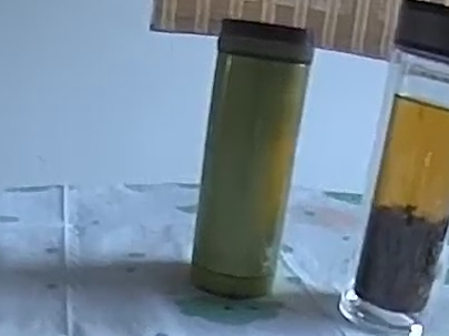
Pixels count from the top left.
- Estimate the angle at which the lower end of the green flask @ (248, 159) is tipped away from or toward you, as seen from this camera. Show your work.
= Ends: lower (226, 297); upper (271, 23)
Axis, upper to lower (right, down, forward): (-0.13, 0.97, 0.19)
Result: 11 degrees away.
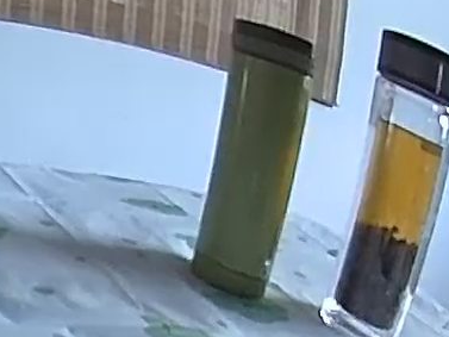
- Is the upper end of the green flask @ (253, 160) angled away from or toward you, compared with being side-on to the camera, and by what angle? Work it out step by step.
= Ends: upper (276, 27); lower (220, 291)
Axis, lower to upper (right, down, forward): (0.27, -0.96, -0.12)
Result: 6 degrees toward.
